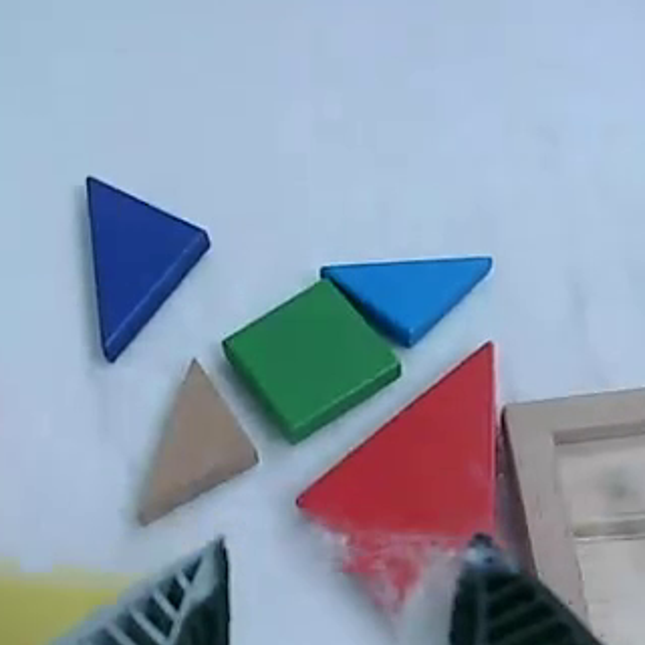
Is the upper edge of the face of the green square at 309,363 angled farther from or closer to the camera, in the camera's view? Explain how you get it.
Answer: Normal (right, down, forward): (-0.12, -0.49, -0.86)
Result: Farther
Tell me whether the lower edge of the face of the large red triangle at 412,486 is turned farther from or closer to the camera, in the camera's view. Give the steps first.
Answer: Normal (right, down, forward): (-0.13, -0.48, -0.87)
Result: Closer
